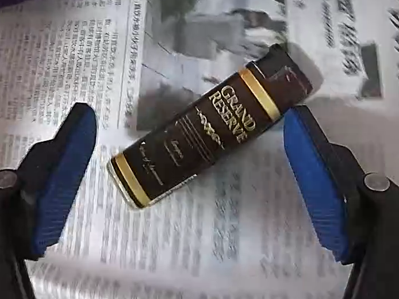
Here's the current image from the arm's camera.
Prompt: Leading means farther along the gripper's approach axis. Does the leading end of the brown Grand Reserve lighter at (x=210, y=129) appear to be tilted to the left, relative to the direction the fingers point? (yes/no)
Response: no

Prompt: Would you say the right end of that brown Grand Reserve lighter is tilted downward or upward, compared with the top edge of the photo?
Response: up

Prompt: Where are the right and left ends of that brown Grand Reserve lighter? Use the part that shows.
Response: (x=296, y=63) and (x=121, y=190)

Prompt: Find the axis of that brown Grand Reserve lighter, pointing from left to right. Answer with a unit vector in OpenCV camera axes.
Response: (0.81, -0.59, -0.05)

